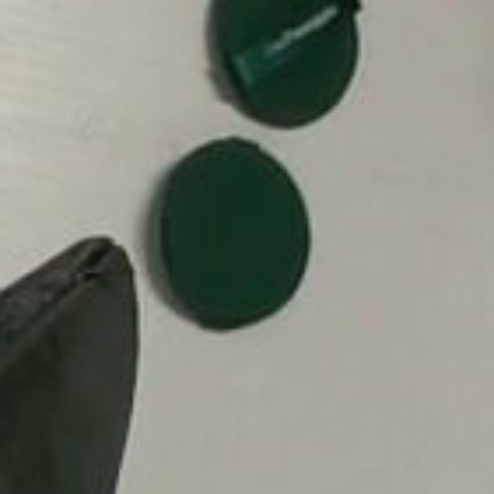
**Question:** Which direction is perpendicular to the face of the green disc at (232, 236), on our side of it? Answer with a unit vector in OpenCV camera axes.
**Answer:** x=0.60, y=-0.05, z=-0.80

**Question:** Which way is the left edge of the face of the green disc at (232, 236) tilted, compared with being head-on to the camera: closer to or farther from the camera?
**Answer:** closer

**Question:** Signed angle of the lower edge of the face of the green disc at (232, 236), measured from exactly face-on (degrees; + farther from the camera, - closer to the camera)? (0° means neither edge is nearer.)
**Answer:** -4

